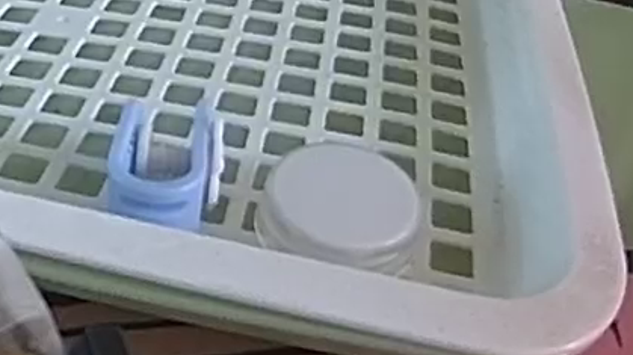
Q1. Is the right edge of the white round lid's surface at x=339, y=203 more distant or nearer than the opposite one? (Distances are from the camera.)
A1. more distant

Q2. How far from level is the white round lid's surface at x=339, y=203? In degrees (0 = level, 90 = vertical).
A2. 1 degree

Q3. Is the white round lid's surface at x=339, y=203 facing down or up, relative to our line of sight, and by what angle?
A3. up by 49 degrees

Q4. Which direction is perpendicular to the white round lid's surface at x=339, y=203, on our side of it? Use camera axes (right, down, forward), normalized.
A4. (0.16, -0.76, -0.63)

